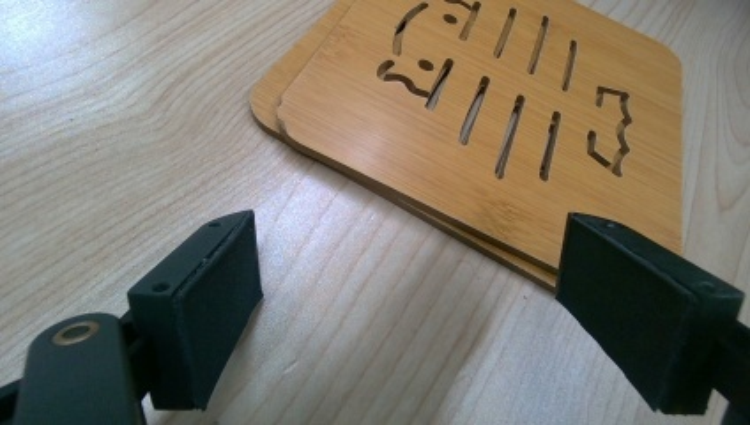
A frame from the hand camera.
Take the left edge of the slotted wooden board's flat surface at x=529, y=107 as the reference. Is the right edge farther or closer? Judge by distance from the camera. Farther
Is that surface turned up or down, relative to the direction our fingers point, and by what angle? 43 degrees up
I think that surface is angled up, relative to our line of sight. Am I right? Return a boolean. True
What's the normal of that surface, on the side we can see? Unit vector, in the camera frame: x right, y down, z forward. x=0.21, y=-0.42, z=-0.88
